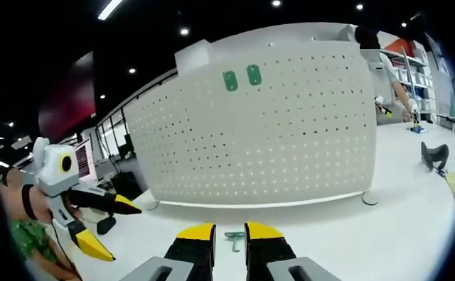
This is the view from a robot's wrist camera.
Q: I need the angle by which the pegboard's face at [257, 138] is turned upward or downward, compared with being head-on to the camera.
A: down by 13 degrees
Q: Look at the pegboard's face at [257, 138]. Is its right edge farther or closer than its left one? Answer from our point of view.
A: closer
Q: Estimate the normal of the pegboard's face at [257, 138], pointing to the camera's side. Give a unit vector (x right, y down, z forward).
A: x=-0.32, y=0.25, z=-0.92
